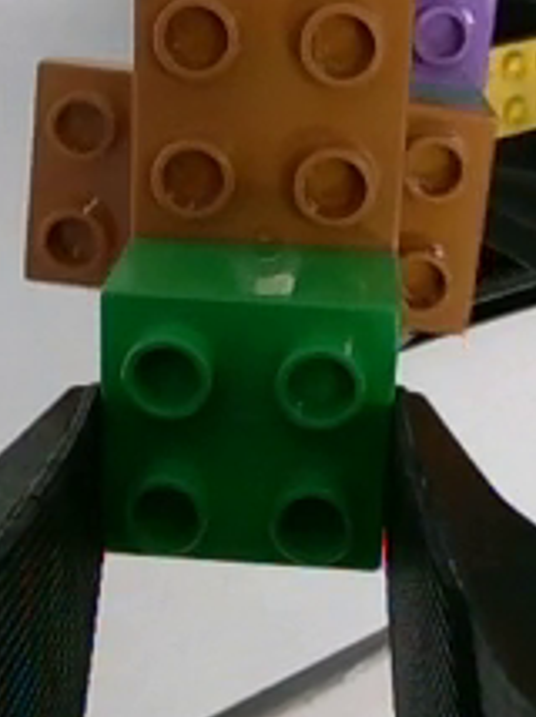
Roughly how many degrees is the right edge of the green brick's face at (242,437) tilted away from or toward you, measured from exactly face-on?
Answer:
7° toward
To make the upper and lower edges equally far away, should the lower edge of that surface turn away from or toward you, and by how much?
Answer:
Turn it 21° toward me
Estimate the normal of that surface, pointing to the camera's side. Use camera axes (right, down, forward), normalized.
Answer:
[-0.09, 0.30, -0.95]
